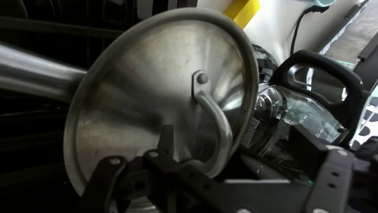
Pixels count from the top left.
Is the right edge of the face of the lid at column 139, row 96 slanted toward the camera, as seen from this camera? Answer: nope
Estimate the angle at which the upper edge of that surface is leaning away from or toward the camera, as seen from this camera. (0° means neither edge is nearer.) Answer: 19° toward
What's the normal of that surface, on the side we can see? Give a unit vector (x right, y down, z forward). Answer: [0.52, 0.34, -0.78]
